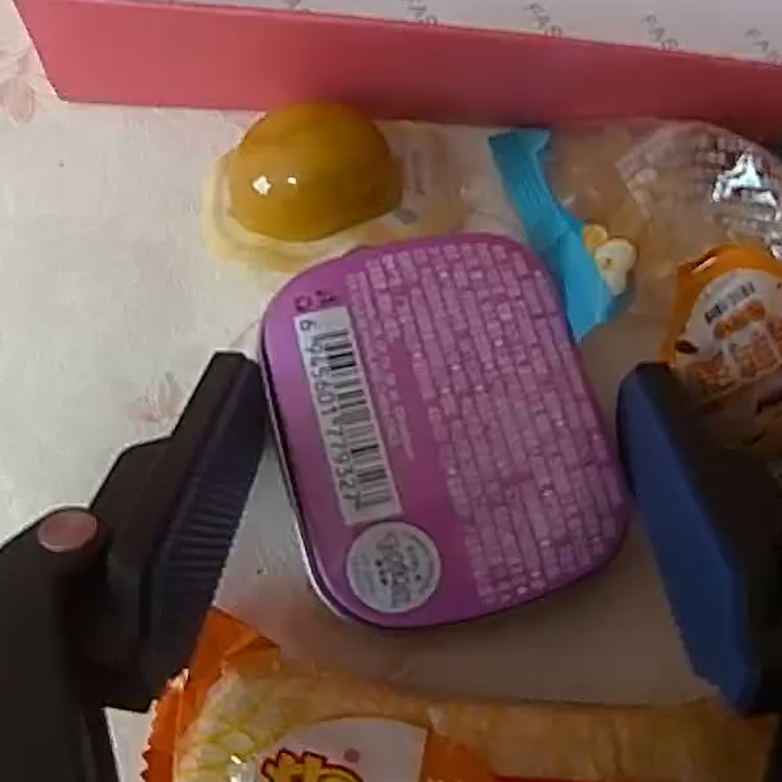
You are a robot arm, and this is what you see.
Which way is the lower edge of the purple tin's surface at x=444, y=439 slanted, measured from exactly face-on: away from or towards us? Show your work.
Normal (right, down, forward): (-0.01, -0.24, -0.97)
Result: towards
